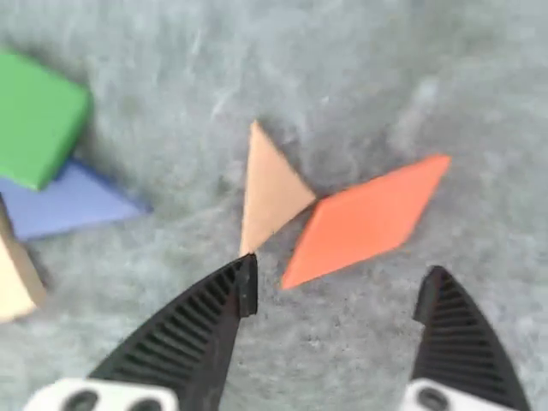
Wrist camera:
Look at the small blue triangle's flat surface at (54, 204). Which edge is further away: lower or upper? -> Lower.
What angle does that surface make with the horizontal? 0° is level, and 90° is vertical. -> 3 degrees.
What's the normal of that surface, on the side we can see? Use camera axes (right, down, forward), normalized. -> (0.02, 0.27, -0.96)
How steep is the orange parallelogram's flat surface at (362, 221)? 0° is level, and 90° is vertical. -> 6 degrees.
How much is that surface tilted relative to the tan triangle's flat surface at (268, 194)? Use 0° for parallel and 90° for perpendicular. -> 7 degrees.
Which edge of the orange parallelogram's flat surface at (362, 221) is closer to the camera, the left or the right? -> Left.
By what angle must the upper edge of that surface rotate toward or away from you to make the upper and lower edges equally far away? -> Turn it away from me by 21 degrees.
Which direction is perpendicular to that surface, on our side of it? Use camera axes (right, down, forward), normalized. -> (0.08, 0.30, -0.95)
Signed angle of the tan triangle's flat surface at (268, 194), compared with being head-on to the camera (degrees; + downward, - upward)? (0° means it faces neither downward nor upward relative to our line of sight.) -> 12
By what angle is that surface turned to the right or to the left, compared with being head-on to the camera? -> Left by 2 degrees.
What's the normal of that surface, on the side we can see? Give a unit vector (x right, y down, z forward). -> (-0.02, 0.24, -0.97)
